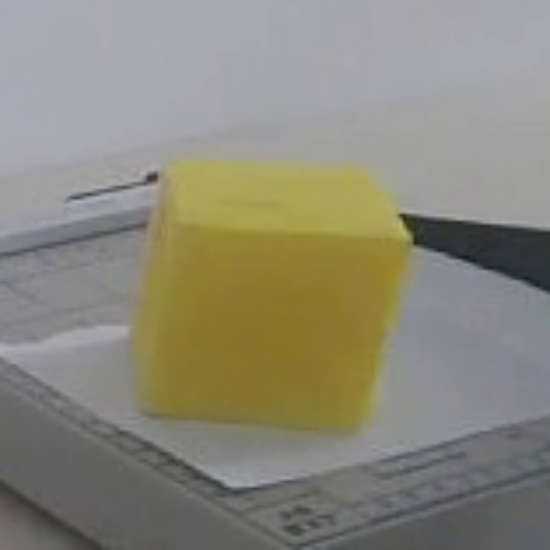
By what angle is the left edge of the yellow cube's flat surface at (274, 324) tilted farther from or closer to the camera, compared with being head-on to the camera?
8° closer to the camera.
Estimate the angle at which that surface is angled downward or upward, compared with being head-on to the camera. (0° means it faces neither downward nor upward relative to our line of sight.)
23° downward.
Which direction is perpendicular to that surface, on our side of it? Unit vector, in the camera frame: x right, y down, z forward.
x=0.13, y=0.37, z=-0.92
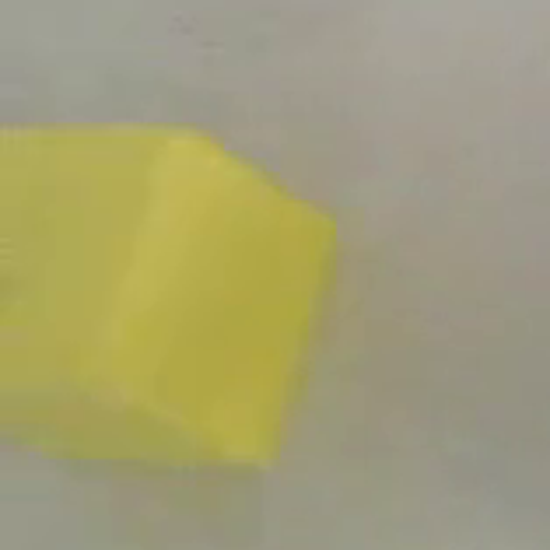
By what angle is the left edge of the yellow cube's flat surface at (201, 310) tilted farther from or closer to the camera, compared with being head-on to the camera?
49° closer to the camera.
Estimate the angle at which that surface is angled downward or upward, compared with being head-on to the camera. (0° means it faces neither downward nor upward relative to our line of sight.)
2° downward.
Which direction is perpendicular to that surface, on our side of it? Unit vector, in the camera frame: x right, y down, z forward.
x=0.77, y=0.01, z=-0.64
